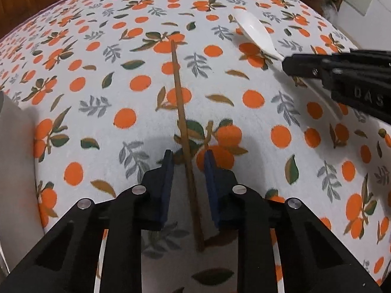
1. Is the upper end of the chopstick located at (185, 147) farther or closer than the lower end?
Farther.
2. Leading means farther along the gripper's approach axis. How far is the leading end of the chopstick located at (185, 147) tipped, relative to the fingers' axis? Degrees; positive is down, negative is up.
-42
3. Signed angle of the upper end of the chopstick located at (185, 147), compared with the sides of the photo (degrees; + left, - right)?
8
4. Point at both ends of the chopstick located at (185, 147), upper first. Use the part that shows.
(172, 40) and (201, 252)
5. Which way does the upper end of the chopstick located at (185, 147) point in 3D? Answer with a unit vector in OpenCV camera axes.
x=-0.15, y=-0.92, z=0.36
